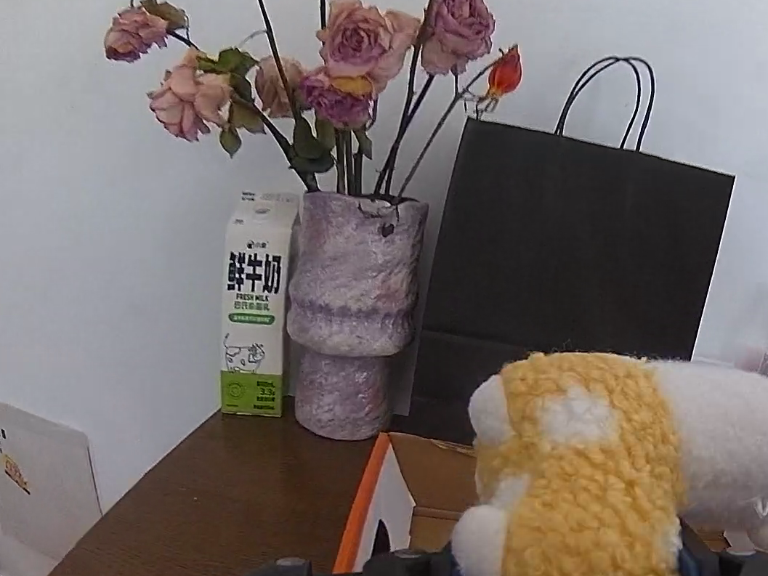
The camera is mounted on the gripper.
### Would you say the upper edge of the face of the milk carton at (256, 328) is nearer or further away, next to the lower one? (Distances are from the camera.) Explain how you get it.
Normal (right, down, forward): (0.00, 0.17, -0.99)
Result: Nearer.

